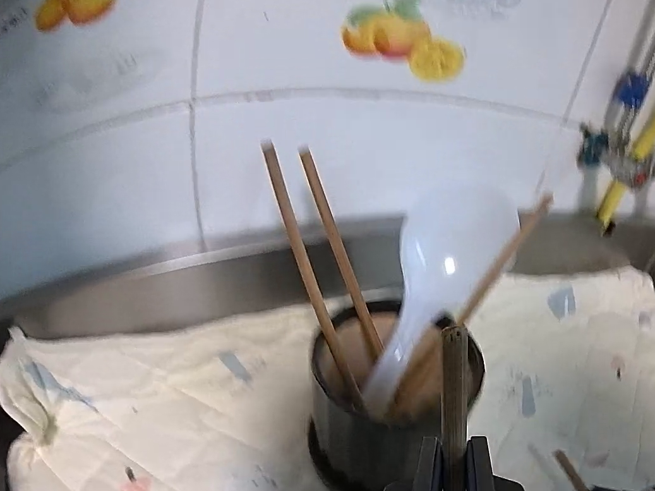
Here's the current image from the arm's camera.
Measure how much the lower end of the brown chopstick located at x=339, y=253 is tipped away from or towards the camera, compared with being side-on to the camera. 3 degrees towards the camera
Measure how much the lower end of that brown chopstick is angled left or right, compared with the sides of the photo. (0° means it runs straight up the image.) 20 degrees right
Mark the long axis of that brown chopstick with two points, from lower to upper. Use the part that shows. x=381, y=358 and x=303, y=146
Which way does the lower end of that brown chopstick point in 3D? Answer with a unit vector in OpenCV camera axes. (0.36, 0.93, -0.08)
